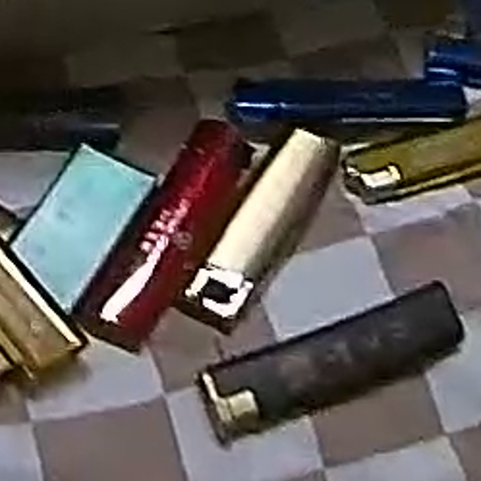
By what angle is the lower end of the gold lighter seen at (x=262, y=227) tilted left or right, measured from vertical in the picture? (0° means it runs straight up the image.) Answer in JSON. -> {"direction": "left", "degrees": 31}
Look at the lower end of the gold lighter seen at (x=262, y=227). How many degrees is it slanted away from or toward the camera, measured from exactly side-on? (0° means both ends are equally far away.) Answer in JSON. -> {"direction": "toward", "degrees": 23}
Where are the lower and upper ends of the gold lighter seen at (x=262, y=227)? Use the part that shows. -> (x=203, y=320) and (x=317, y=132)
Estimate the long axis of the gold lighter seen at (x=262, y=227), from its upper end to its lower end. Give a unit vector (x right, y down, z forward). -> [-0.45, 0.81, -0.37]
